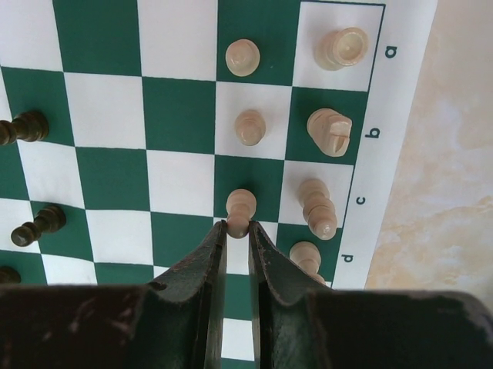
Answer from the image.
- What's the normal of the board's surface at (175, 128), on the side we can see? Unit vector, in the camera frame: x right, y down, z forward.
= x=-0.06, y=0.35, z=-0.94
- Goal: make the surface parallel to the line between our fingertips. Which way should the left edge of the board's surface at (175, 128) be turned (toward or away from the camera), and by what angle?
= turn it toward the camera by 4 degrees
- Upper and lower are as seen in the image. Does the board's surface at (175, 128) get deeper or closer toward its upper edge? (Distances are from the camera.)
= closer
